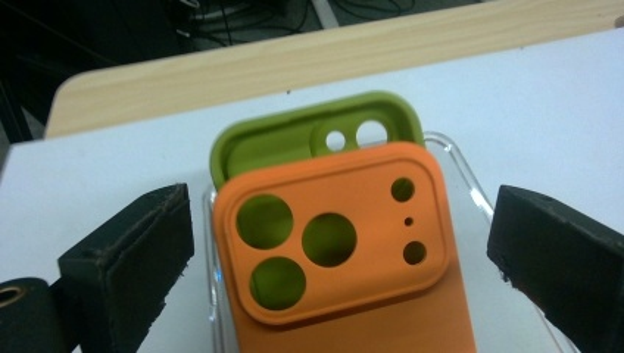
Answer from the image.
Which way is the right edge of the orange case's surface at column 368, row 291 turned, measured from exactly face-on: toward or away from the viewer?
away from the viewer
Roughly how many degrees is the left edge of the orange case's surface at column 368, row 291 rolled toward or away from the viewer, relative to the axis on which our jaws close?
6° toward the viewer
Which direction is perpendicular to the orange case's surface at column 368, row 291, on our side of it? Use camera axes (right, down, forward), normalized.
[0.10, 0.00, -1.00]
